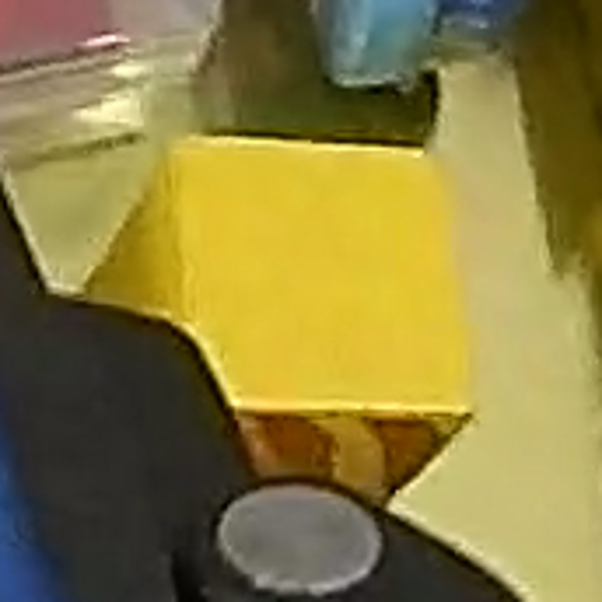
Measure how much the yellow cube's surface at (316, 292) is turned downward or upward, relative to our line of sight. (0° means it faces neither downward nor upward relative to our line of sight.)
27° up
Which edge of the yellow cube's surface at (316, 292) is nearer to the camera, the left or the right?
left
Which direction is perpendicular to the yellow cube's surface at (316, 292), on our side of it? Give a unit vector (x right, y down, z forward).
[0.38, -0.41, -0.83]
